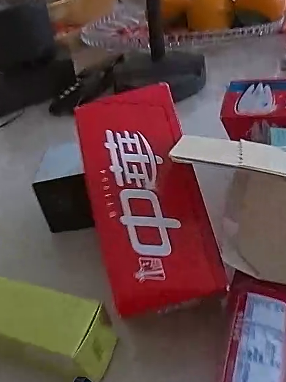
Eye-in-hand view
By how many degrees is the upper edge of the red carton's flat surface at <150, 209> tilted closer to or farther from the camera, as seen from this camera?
16 degrees farther from the camera.
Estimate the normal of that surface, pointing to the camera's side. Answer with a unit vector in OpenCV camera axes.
(-0.07, -0.33, -0.94)
